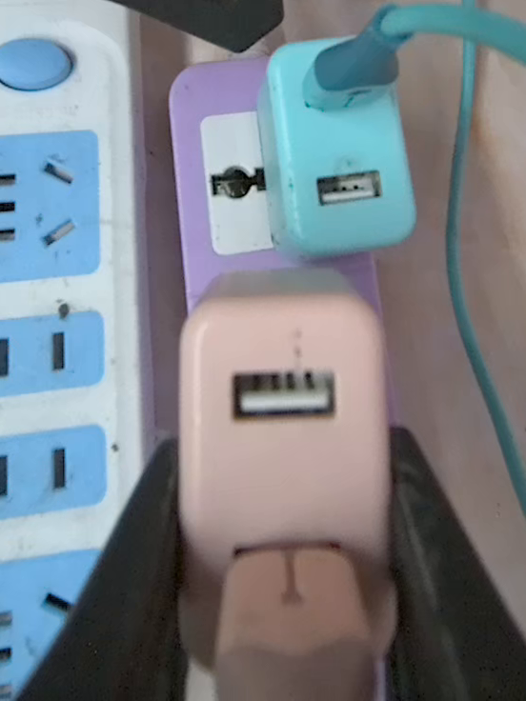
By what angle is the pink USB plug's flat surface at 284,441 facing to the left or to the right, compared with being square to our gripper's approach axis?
right by 1 degree
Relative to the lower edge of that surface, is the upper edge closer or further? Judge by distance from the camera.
closer
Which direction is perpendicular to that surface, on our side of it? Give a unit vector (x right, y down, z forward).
(-0.01, 0.17, -0.99)
